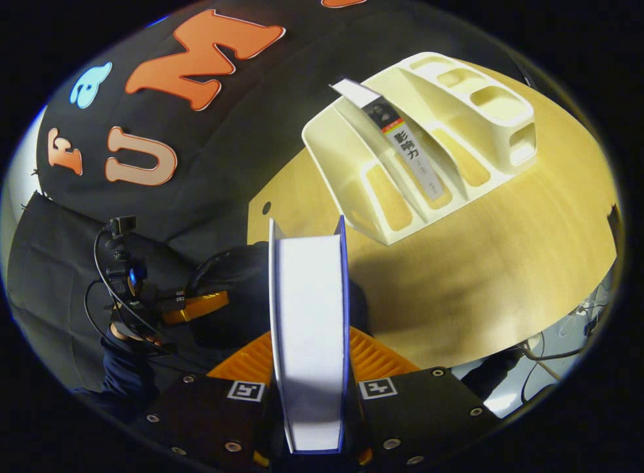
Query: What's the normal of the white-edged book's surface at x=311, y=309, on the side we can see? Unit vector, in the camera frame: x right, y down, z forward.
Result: [0.01, -0.31, -0.95]
